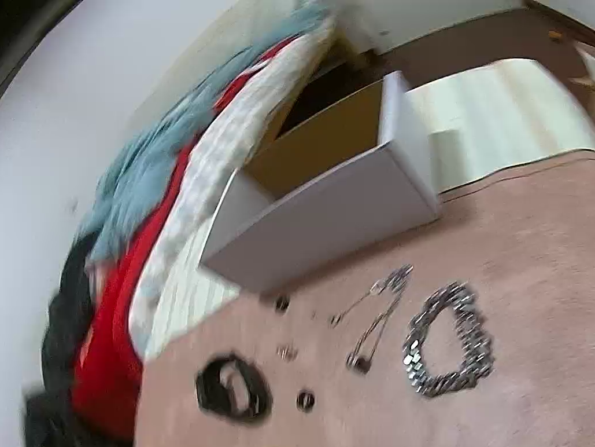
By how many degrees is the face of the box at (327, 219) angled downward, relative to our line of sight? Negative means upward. 44
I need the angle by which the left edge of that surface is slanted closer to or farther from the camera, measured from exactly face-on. farther from the camera by 4°
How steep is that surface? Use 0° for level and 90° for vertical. 90°
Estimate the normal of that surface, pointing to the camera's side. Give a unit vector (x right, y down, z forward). x=-0.10, y=0.70, z=-0.71
